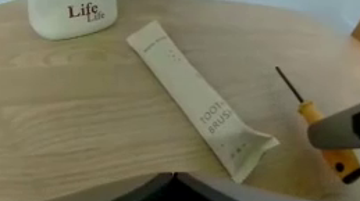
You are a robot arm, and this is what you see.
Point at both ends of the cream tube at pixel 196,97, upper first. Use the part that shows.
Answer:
140,27 and 255,170
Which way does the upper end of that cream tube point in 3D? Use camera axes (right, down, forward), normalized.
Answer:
x=-0.51, y=-0.71, z=0.49
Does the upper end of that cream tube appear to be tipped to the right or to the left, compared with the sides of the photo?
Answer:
left
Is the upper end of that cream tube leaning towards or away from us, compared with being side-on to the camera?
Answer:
away
